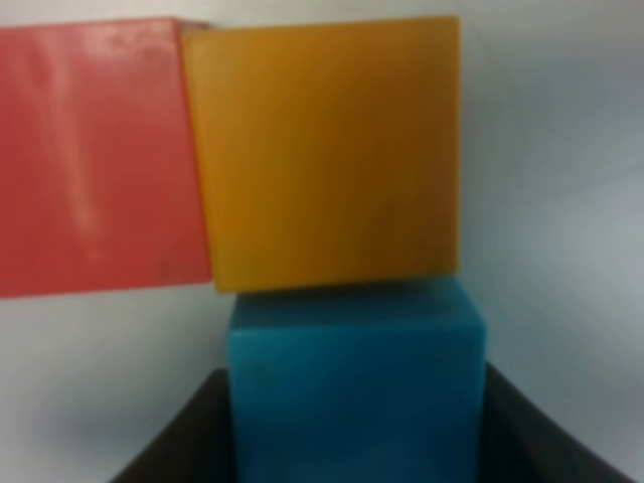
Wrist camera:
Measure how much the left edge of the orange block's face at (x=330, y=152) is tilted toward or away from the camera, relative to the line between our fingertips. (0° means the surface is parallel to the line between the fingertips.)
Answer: Toward by 5 degrees.
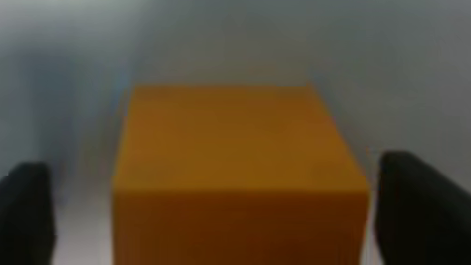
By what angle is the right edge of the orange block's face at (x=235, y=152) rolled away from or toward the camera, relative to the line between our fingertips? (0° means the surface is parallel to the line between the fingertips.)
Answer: Away by 1 degree.
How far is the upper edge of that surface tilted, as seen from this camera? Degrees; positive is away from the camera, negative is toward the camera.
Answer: 57
